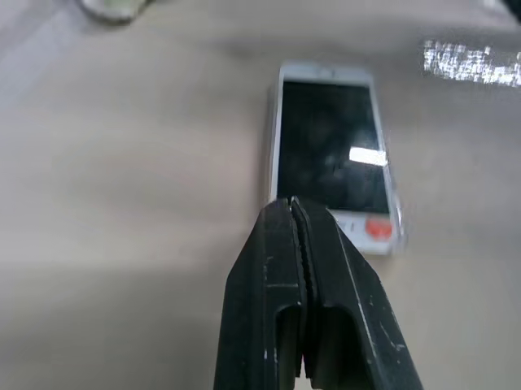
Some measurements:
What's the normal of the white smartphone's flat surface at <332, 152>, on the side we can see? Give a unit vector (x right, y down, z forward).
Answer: [0.03, -0.51, -0.86]
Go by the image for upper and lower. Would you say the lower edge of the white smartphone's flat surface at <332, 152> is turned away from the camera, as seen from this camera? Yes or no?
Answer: No
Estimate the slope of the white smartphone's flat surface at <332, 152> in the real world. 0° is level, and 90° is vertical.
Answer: 5°
